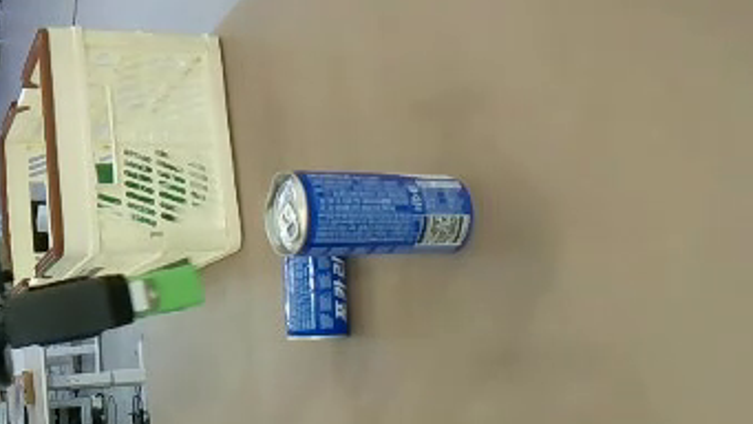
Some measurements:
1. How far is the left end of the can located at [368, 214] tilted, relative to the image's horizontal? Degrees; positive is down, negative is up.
-2
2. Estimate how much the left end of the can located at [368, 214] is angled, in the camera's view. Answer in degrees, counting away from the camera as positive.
-28
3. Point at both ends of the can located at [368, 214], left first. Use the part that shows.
[266, 212] and [471, 218]
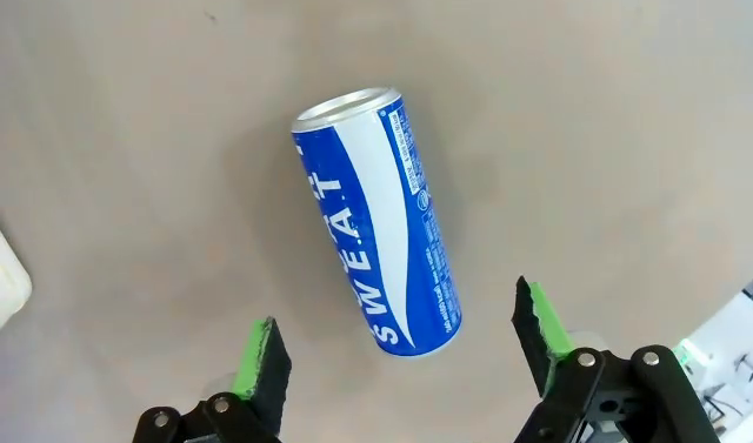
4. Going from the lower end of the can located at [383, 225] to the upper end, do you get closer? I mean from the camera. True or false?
True.
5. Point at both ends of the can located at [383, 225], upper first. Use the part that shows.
[343, 95] and [423, 354]
